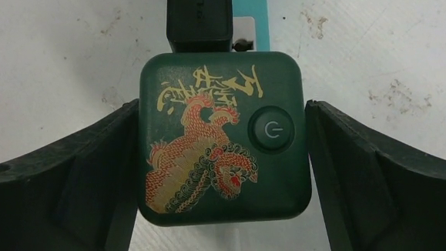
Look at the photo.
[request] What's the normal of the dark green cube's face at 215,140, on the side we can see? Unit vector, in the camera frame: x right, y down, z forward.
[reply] x=0.04, y=-0.08, z=-1.00
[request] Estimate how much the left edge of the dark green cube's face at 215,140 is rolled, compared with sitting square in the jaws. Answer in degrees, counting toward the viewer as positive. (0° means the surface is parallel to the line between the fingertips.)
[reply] 4
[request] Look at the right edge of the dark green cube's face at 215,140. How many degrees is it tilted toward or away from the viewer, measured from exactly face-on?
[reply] Away from the viewer by 1°.
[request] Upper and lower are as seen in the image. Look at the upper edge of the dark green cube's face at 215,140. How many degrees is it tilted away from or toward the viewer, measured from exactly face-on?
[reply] Away from the viewer by 2°.
